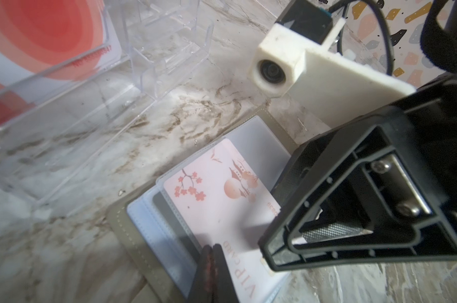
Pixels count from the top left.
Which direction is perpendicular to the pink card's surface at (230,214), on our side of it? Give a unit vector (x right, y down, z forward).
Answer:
x=0.24, y=-0.34, z=-0.91
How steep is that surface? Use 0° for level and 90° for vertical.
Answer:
16°.
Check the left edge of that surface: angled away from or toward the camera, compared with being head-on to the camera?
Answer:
Toward.
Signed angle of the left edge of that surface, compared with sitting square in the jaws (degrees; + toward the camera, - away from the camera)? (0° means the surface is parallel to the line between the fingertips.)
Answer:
9
